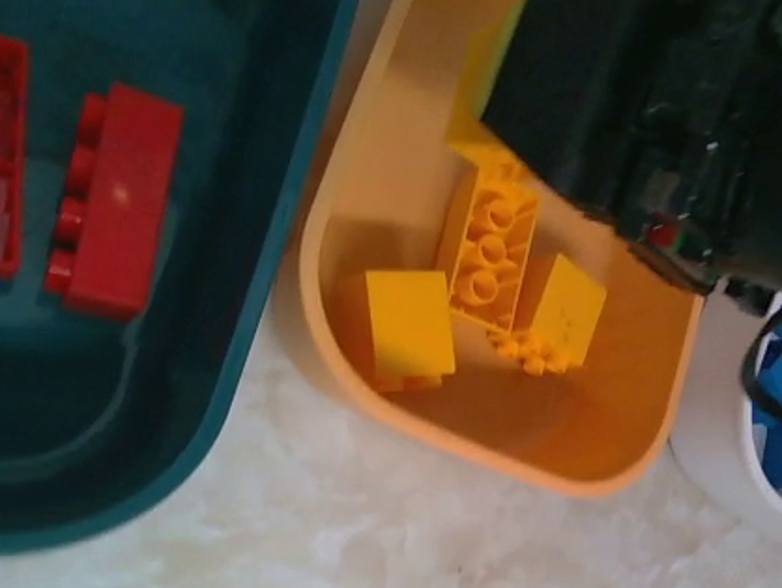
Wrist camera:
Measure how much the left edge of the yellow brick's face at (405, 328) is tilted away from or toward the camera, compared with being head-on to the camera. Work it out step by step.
Normal (right, down, forward): x=0.39, y=-0.16, z=-0.91
Result: 24° toward.
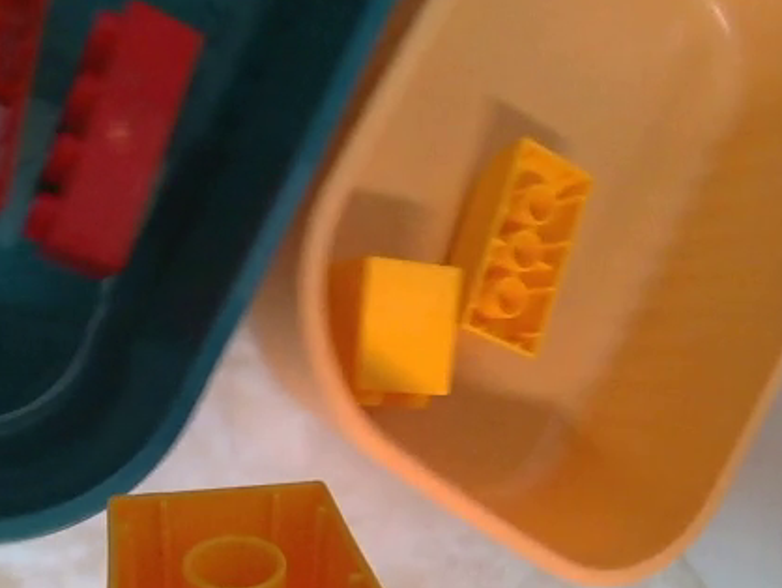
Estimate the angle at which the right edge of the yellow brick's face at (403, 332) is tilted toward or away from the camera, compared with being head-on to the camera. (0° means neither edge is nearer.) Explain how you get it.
Normal (right, down, forward): x=0.50, y=-0.04, z=-0.86
Result: 31° away.
